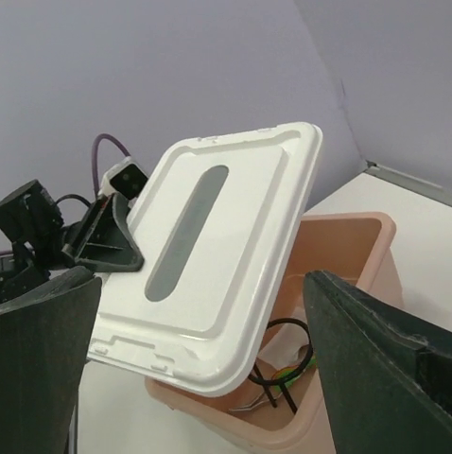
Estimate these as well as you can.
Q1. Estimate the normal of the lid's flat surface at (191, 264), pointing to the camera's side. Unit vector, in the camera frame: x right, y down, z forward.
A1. [-0.47, -0.60, -0.65]

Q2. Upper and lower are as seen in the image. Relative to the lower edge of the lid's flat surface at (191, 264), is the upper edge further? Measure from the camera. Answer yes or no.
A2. yes

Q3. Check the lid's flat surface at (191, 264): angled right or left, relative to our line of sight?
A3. left

